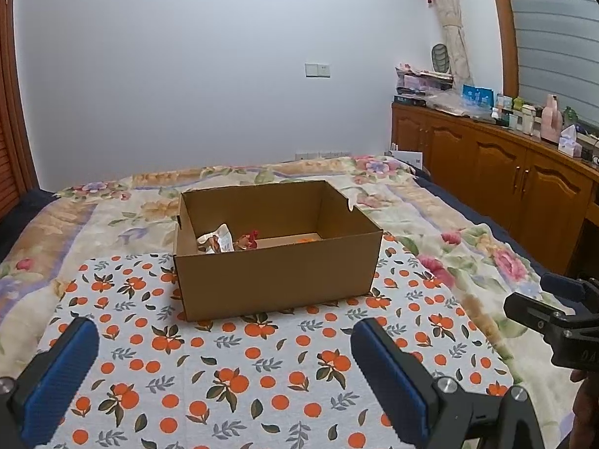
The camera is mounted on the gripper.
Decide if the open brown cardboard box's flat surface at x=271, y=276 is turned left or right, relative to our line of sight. right
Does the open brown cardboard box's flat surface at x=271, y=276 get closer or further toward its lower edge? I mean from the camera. further
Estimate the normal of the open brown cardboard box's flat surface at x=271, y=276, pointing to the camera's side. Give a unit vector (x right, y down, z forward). [0.31, 0.48, -0.82]
